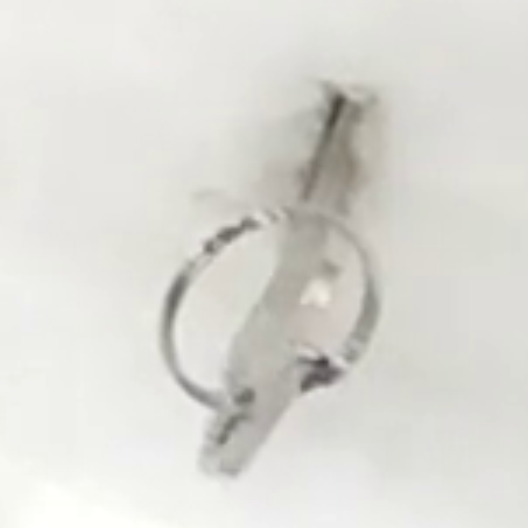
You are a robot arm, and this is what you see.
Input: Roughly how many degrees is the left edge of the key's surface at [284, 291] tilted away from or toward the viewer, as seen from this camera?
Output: 11° away from the viewer.
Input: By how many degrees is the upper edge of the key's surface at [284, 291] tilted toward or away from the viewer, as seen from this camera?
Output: 24° toward the viewer.
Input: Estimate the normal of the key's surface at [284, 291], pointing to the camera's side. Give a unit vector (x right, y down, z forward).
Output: x=-0.19, y=0.38, z=-0.91
